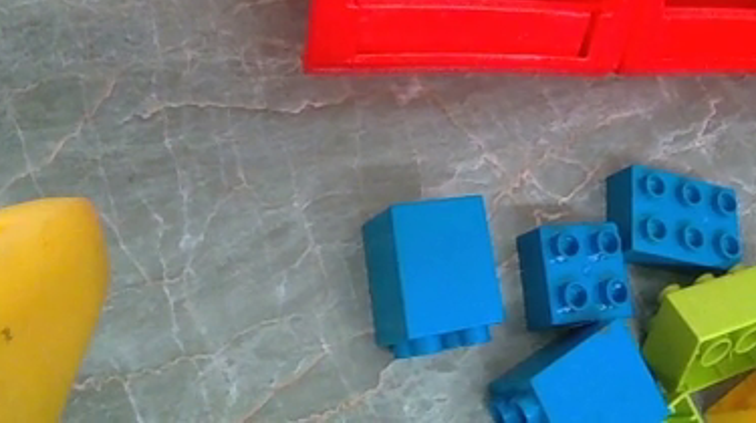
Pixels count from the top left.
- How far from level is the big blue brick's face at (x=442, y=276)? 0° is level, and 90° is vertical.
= 3°
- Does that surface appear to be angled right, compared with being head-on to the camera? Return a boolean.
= True
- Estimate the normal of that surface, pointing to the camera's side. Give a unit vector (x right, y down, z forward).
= x=0.24, y=-0.17, z=-0.96
